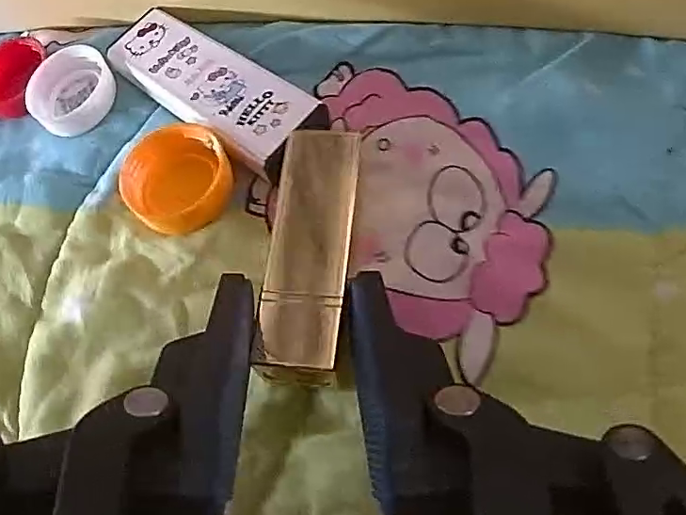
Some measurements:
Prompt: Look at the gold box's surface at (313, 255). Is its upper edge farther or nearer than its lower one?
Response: farther

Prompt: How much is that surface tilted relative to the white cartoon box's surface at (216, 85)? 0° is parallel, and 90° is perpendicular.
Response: 7 degrees

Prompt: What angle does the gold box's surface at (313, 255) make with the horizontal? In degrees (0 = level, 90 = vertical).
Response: 7 degrees

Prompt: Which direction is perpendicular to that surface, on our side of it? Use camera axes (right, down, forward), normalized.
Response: (-0.02, -0.31, -0.95)

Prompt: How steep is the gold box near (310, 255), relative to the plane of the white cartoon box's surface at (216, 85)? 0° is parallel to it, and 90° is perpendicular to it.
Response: 3 degrees

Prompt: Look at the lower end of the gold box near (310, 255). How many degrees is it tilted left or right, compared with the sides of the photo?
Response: 9 degrees left

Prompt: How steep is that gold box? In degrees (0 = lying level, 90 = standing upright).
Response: 4 degrees

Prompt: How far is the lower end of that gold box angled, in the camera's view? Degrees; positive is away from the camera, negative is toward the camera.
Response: -19

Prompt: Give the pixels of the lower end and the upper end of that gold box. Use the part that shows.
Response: (290, 381) and (328, 129)

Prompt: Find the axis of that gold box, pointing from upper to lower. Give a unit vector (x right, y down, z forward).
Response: (-0.12, 0.94, -0.31)

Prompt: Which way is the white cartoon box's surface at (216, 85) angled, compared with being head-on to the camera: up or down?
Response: up

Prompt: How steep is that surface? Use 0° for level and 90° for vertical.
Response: 1 degree

